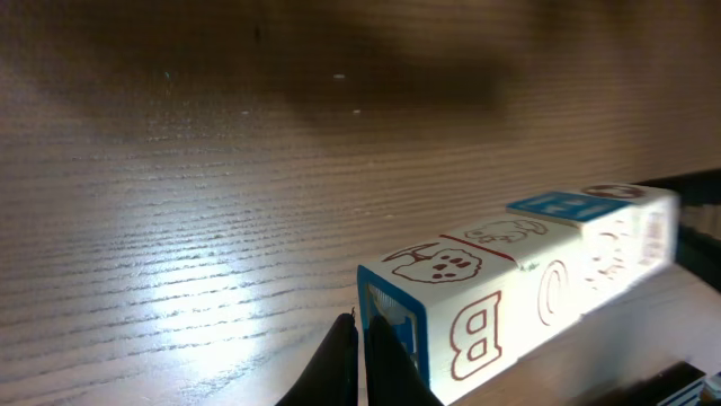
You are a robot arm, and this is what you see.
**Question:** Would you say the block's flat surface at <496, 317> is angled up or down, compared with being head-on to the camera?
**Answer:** Down

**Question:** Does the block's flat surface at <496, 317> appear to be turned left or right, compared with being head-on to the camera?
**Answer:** Right

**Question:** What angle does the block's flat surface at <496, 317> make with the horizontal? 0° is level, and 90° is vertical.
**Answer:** 10 degrees

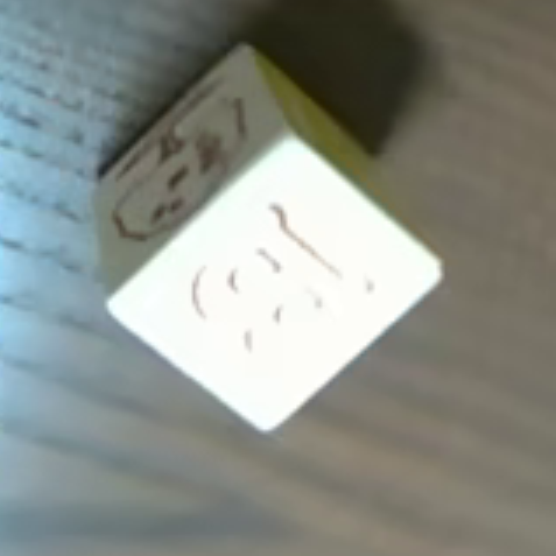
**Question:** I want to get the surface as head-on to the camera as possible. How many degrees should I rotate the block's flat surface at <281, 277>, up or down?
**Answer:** Turn it 31 degrees up

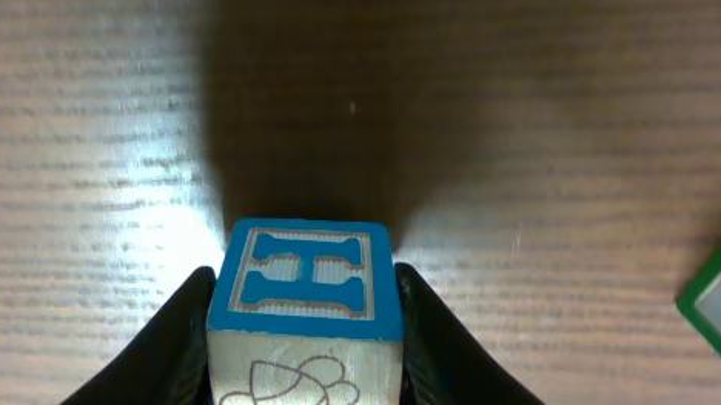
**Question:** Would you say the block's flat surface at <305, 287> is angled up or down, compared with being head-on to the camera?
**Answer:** Up

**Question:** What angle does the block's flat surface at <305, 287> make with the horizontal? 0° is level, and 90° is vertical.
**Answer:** 81 degrees

